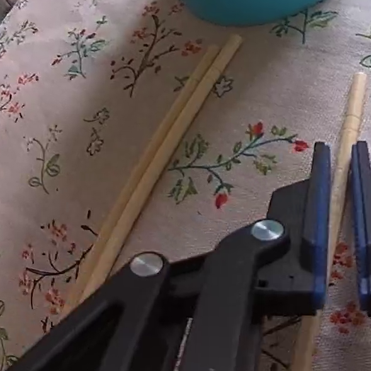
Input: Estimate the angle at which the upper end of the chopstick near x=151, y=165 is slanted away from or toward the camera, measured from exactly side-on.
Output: 6° away
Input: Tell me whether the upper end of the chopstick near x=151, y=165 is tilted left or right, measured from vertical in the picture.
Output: right
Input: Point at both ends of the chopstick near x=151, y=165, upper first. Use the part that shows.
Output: x=235, y=32 and x=81, y=302
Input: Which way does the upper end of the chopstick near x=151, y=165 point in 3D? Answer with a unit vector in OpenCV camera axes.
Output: (0.49, -0.87, 0.09)
